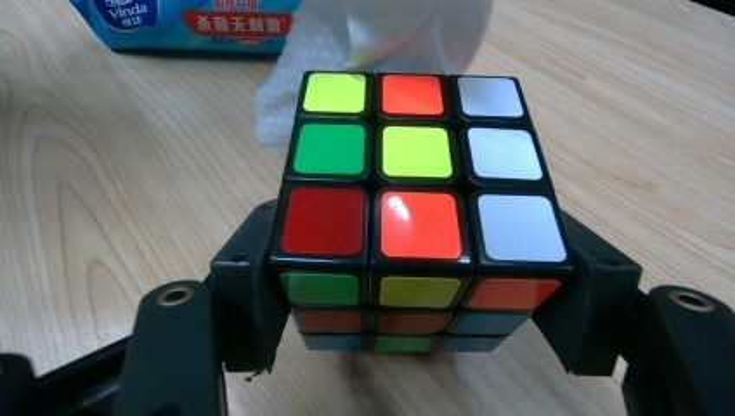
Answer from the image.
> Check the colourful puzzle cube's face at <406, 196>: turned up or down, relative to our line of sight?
up
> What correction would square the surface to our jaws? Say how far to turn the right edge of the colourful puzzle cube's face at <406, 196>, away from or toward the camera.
0°
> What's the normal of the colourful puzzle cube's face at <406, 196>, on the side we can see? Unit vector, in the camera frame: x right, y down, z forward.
(0.01, -0.52, -0.85)
